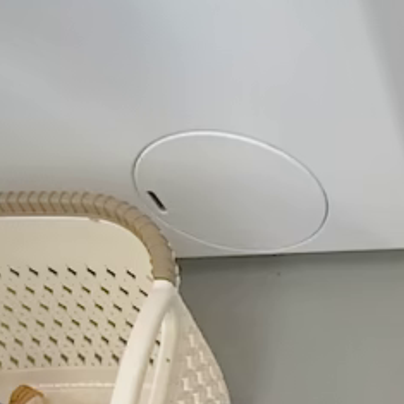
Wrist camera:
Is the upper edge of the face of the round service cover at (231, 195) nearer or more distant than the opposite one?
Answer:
nearer
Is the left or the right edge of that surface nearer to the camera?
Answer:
right
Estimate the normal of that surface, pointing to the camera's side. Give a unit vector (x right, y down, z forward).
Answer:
x=-0.22, y=0.81, z=-0.54
